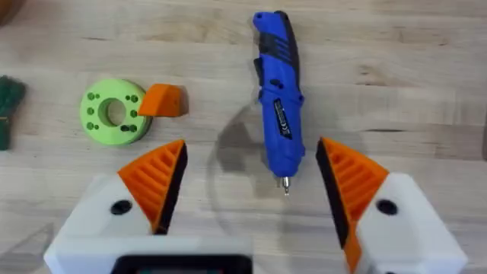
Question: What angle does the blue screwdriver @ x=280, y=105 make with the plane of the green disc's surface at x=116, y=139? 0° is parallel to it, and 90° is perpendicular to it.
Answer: 2 deg

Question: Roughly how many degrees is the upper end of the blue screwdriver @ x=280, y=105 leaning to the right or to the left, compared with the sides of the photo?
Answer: 2 deg to the left

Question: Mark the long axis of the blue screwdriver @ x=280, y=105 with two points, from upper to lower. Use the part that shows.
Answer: x=277, y=10 and x=283, y=195

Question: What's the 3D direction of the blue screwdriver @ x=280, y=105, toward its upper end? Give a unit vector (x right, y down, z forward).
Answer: (-0.03, -1.00, -0.02)

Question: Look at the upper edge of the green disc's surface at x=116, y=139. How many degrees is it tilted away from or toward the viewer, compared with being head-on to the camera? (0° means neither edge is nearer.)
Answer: 4 deg toward the viewer

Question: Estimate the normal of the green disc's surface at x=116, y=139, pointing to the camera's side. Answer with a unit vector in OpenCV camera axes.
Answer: (-0.07, 0.06, -1.00)

